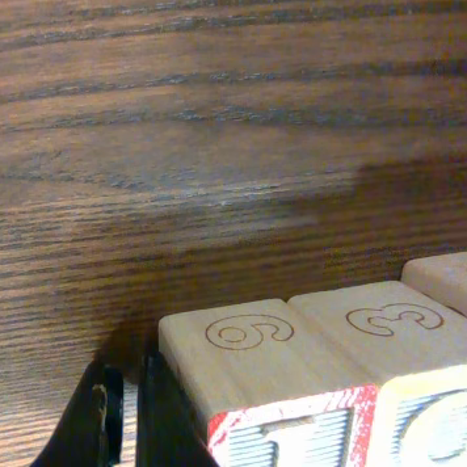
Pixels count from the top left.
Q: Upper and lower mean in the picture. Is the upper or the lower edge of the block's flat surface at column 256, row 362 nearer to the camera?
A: Lower.
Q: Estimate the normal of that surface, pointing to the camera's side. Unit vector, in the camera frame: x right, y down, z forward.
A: [0.01, -0.91, -0.42]
